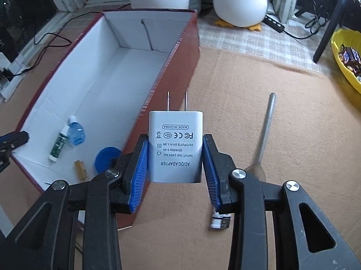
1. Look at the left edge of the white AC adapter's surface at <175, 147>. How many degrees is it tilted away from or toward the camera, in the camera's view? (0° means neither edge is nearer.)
away by 2 deg
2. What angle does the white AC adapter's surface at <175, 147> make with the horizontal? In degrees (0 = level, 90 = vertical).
22 deg
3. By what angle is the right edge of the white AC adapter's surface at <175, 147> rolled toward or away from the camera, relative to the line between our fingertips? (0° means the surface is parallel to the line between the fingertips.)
toward by 3 deg
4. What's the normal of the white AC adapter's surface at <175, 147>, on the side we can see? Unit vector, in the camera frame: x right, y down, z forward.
x=-0.02, y=0.01, z=-1.00
